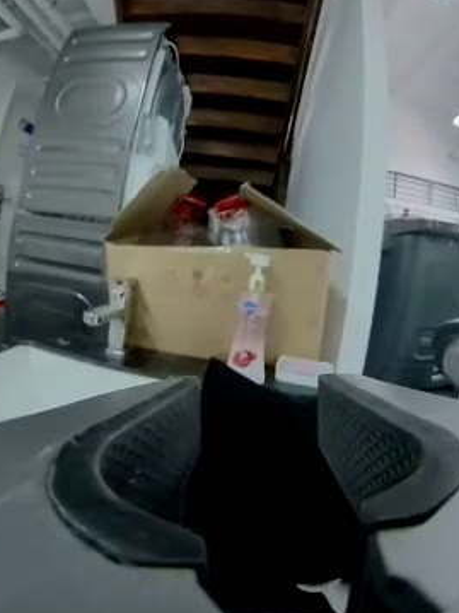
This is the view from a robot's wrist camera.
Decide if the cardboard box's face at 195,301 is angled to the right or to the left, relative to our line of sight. To the left.
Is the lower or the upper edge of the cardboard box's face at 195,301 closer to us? The upper edge.
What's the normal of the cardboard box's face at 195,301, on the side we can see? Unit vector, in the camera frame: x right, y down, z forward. (-0.16, 0.33, -0.93)
